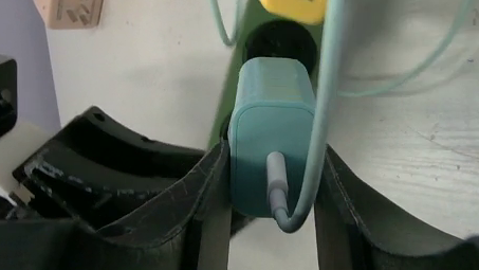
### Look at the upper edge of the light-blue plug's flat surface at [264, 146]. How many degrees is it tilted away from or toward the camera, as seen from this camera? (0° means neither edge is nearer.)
20° toward the camera

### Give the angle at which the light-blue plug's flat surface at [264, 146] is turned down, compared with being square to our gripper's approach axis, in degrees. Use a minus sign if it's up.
-36

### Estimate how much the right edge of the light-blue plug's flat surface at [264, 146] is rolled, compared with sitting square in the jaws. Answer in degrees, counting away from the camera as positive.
3

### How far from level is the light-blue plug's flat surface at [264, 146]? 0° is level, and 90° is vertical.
49°

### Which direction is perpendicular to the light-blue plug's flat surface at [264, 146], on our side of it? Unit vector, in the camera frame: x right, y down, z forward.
(-0.03, 0.32, -0.95)

